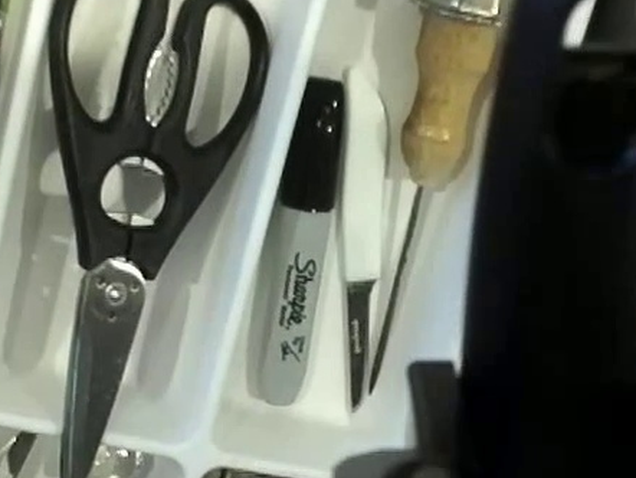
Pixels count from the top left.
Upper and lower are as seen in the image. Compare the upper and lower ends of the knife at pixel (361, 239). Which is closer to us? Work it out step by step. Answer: Ends: upper (367, 65); lower (355, 408)
Axis, lower to upper (right, down, forward): (0.03, -0.98, -0.19)
Result: the upper end
